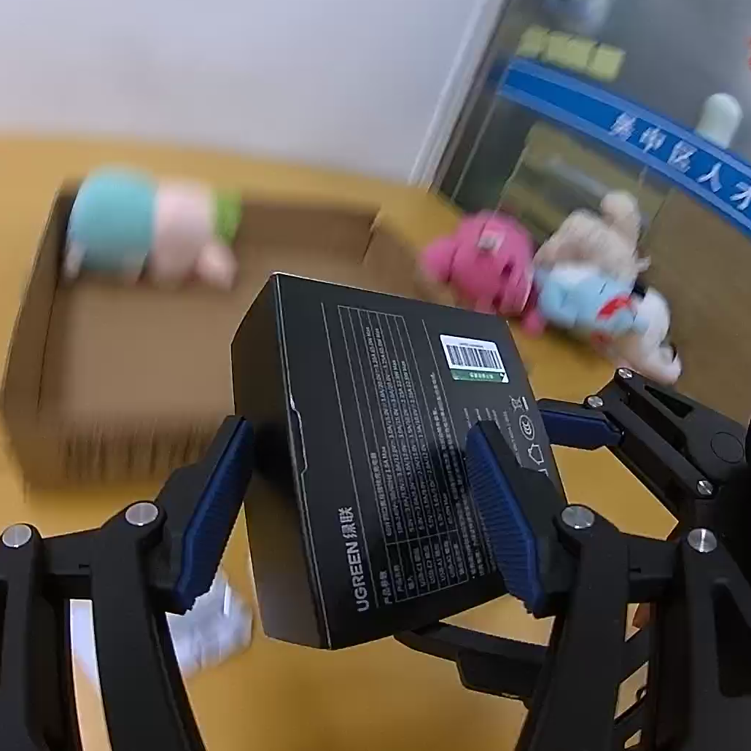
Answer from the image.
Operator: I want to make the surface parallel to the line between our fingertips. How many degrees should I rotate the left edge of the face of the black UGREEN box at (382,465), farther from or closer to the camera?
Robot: Turn it 27° farther from the camera
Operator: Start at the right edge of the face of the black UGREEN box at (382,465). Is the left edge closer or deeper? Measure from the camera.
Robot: Closer
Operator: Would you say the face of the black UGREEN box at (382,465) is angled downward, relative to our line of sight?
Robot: No
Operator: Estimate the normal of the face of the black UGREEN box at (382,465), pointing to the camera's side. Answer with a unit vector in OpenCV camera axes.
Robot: [0.49, -0.40, -0.77]
